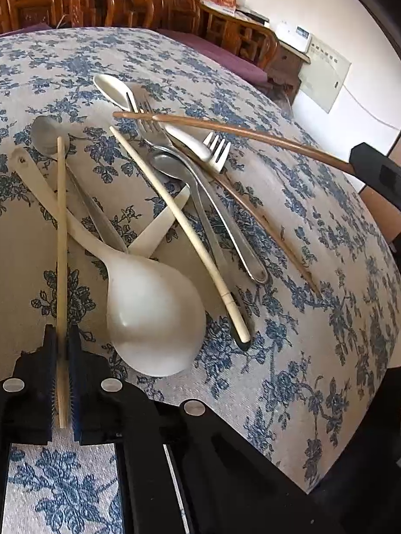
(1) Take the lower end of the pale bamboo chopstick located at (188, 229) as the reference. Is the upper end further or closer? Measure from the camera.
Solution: Further
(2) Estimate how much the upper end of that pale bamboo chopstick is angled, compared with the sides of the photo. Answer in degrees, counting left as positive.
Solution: 32
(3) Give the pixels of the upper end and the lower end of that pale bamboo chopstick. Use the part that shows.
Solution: (110, 126) and (247, 342)
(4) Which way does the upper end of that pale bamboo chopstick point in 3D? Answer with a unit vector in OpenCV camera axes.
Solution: x=-0.48, y=-0.82, z=0.30
